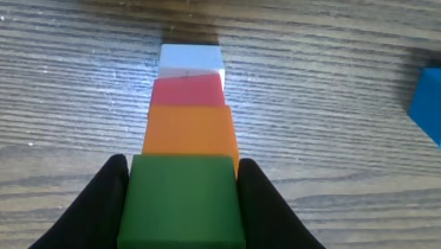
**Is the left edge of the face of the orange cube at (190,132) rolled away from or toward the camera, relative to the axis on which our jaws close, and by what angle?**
Away by 2 deg.

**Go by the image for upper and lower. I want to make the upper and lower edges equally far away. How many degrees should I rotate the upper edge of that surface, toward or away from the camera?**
Turn it toward the camera by 51 deg.

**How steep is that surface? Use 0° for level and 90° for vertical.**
83 deg.

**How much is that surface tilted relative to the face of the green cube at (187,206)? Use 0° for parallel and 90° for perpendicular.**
3 deg.

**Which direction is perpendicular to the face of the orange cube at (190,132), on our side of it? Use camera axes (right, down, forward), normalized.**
[0.03, -0.79, -0.61]

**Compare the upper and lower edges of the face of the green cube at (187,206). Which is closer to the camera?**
Lower.

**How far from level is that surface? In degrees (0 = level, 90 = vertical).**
80 deg.

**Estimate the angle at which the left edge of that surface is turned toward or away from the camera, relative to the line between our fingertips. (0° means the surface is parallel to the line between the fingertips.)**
Away by 2 deg.

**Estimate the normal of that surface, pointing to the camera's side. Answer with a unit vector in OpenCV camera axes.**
[0.05, -0.76, -0.65]

